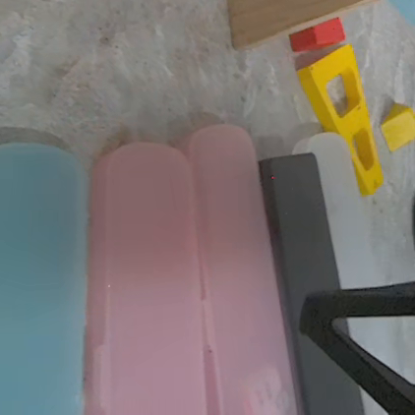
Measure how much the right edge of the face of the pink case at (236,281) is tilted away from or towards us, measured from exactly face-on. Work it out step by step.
Normal (right, down, forward): [0.67, -0.02, -0.74]
Result: away from us by 44 degrees

